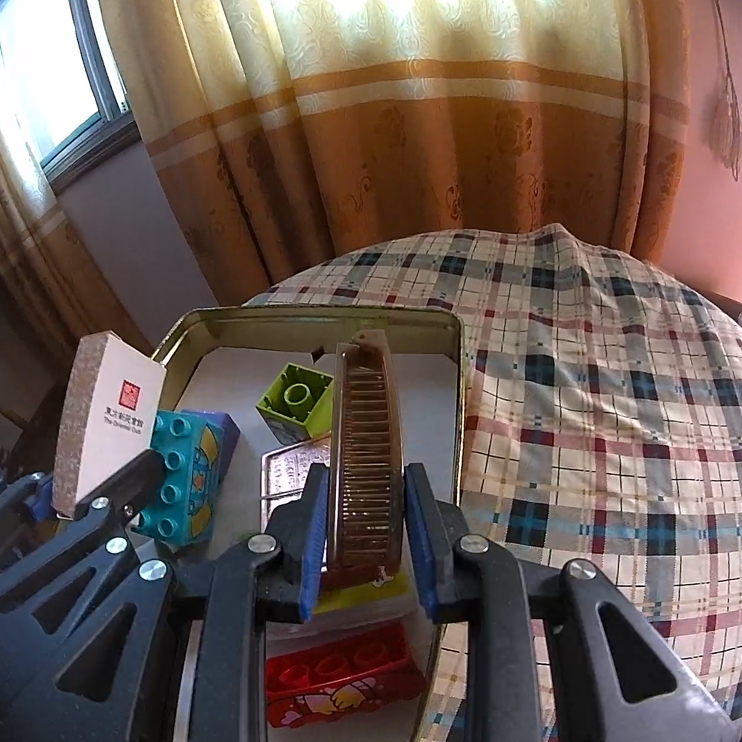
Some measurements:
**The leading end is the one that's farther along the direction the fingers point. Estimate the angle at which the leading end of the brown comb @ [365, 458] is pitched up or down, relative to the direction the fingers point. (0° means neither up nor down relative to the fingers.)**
41 degrees up

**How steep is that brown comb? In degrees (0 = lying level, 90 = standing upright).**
6 degrees

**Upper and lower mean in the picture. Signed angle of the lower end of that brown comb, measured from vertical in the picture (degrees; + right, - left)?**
0

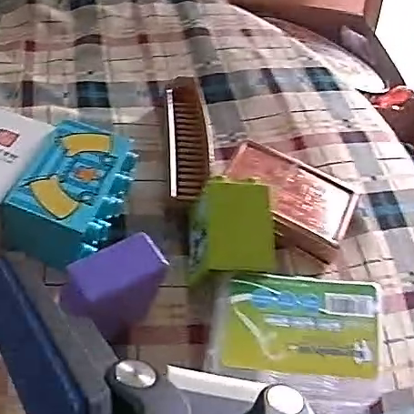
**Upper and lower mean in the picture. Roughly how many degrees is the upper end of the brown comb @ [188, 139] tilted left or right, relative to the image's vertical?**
3 degrees left

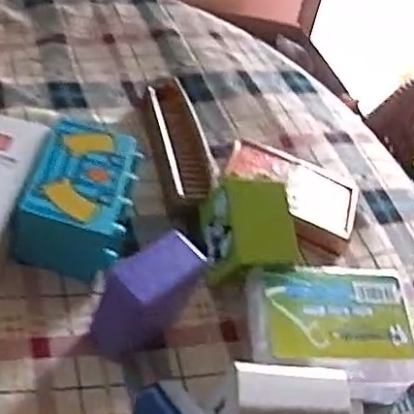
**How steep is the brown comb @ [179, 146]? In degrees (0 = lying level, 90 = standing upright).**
3 degrees

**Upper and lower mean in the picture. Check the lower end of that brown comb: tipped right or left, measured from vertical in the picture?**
right

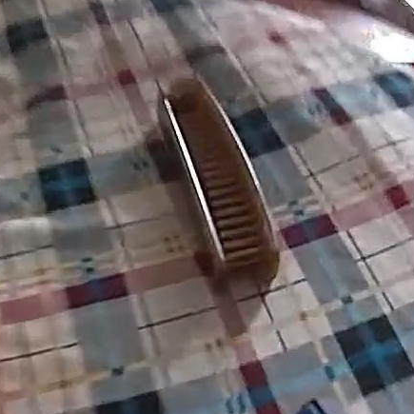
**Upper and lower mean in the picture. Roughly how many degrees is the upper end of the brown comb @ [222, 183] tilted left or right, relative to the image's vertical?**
21 degrees left

